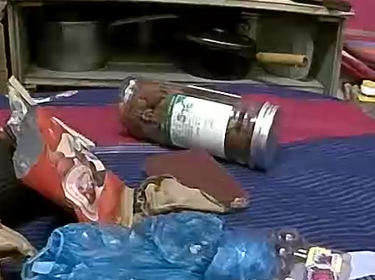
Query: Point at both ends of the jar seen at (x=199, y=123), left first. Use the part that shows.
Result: (x=117, y=105) and (x=280, y=141)
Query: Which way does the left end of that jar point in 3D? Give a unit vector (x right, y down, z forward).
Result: x=-0.91, y=-0.21, z=0.36
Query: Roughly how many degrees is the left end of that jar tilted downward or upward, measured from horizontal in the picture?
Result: 13 degrees upward
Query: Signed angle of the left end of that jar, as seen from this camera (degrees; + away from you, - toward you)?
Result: 21
